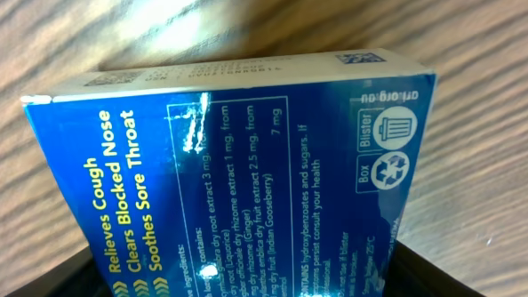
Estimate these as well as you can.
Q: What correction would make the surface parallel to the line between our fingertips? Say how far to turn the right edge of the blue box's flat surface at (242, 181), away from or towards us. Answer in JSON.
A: {"turn": "away", "degrees": 1}
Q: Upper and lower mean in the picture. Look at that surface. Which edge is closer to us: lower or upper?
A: Upper
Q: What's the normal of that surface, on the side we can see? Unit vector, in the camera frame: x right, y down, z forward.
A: (0.03, 0.38, -0.92)
